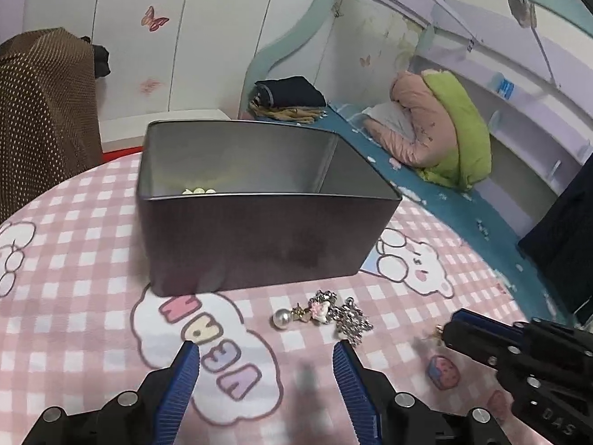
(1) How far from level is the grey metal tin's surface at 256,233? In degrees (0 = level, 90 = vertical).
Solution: 90°
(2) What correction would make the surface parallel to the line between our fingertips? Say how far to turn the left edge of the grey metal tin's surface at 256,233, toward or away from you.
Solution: turn it away from me by 16°
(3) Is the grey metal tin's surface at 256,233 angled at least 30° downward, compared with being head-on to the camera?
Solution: yes
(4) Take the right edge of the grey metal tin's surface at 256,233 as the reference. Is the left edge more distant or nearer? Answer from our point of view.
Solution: nearer
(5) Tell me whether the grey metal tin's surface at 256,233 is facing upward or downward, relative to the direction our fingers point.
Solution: down
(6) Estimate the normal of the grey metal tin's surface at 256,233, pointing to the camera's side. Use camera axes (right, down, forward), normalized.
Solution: x=0.34, y=0.65, z=-0.68
